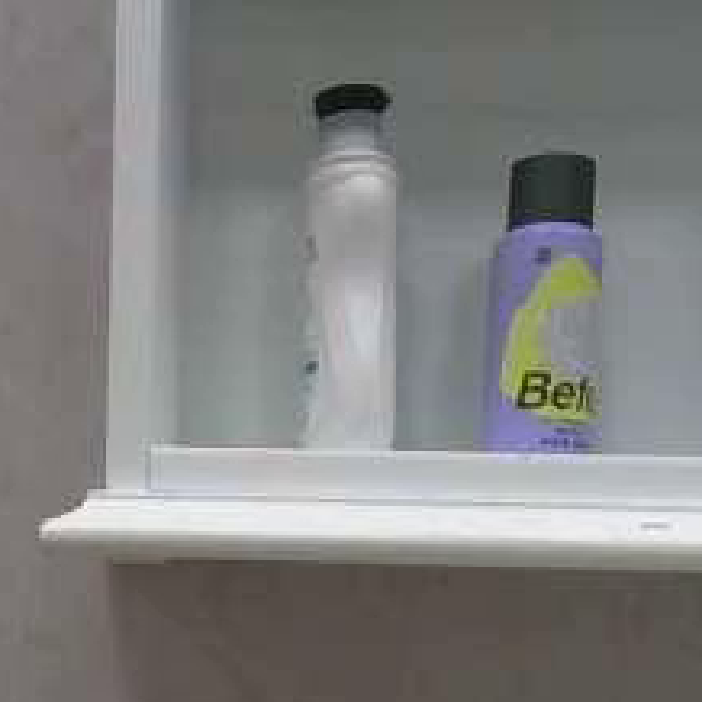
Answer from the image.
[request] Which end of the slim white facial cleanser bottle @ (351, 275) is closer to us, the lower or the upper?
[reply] the lower end
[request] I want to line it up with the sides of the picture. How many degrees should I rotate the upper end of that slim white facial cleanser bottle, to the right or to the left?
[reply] turn it to the left by 1 degree
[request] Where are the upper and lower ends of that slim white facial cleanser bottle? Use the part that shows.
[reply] (355, 84) and (346, 449)
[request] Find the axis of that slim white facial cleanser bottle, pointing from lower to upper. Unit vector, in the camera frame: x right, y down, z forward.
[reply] x=0.01, y=-0.98, z=0.21
